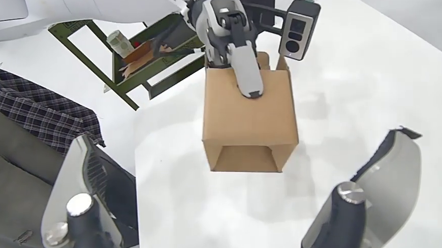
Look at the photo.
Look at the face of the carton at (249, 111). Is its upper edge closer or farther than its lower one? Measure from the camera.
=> Farther.
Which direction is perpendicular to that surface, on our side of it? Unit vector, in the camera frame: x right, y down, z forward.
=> [-0.02, -0.42, -0.91]
